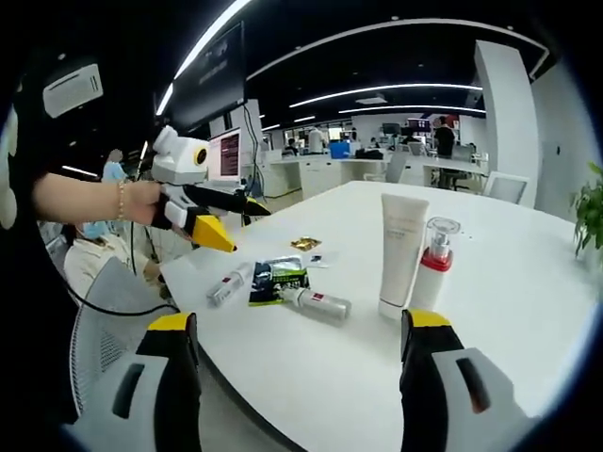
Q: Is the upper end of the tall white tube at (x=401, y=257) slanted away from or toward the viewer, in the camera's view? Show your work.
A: Ends: upper (x=404, y=194); lower (x=391, y=319)
Axis, lower to upper (right, down, forward): x=-0.12, y=-0.94, z=-0.32
Result: toward
